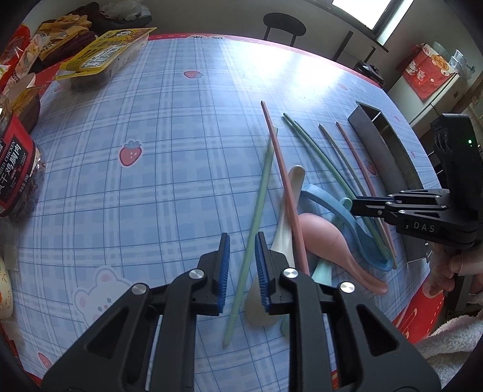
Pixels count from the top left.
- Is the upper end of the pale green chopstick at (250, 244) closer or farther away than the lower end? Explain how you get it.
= Ends: upper (272, 138); lower (224, 347)
Axis, lower to upper (right, down, forward): (0.23, -0.87, 0.43)
Result: farther away
